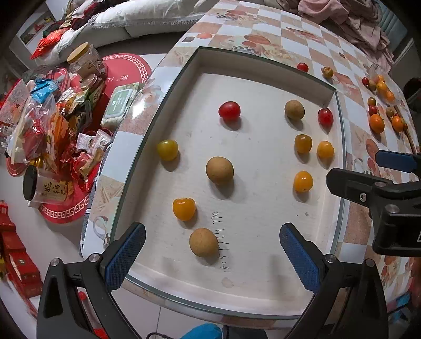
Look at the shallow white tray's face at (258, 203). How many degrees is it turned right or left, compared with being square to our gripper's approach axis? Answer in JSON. {"direction": "left", "degrees": 2}
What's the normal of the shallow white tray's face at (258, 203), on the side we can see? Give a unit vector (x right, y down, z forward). [-0.03, -0.27, -0.96]
